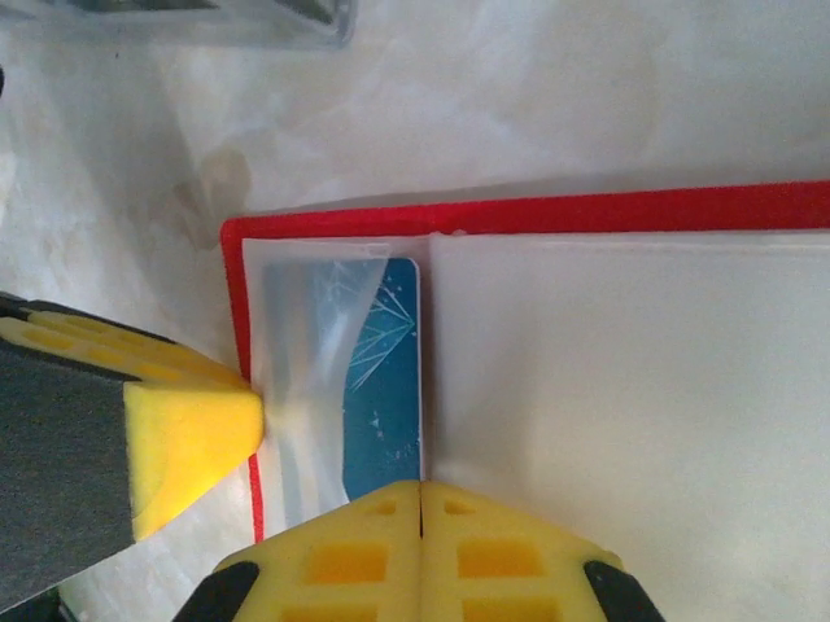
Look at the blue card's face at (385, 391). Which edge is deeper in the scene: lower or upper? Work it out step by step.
Normal (right, down, forward): (-0.61, 0.15, -0.78)
Result: The lower edge
